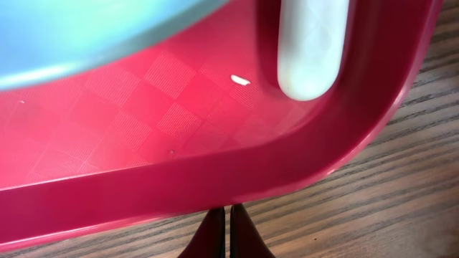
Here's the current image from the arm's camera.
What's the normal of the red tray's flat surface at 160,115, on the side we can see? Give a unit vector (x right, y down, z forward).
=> x=0.16, y=0.43, z=-0.89
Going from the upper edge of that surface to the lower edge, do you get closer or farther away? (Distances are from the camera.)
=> Farther away
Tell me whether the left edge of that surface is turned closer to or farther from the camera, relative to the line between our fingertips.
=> Closer to the camera
